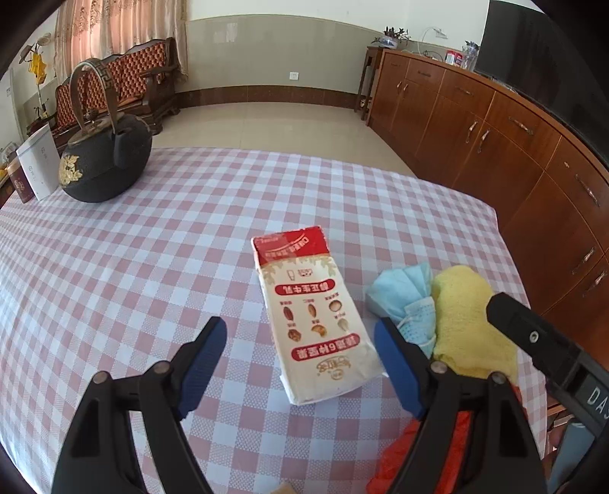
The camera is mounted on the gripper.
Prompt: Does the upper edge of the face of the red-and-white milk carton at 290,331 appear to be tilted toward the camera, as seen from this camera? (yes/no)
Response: No.

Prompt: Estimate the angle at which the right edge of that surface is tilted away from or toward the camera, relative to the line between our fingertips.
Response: 6° away.

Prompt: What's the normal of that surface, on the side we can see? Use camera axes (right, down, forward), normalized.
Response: (0.14, -0.68, -0.72)

